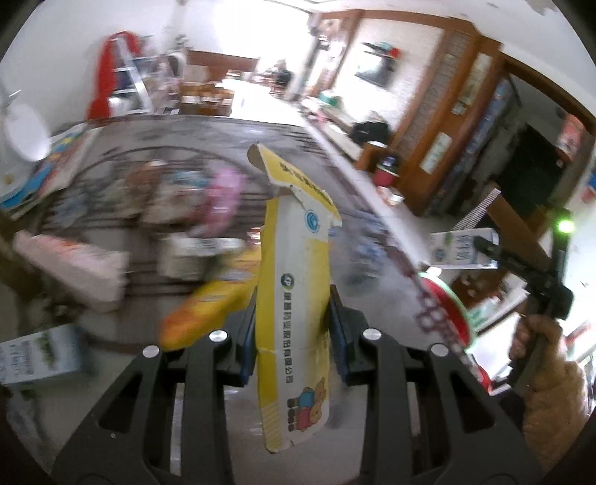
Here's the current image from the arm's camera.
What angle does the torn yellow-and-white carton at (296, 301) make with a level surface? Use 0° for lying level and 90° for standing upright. 28 degrees.
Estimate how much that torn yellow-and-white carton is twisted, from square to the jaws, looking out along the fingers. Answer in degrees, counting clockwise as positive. 1
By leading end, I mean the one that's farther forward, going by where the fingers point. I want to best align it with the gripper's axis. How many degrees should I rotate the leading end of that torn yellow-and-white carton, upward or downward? Turn it 58 degrees downward.
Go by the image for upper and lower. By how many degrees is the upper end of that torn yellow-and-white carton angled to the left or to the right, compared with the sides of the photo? 1 degree to the right.
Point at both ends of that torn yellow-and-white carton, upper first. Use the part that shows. (298, 144) and (293, 453)
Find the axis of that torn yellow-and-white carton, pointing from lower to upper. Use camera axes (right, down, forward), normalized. (0.01, -0.97, 0.26)
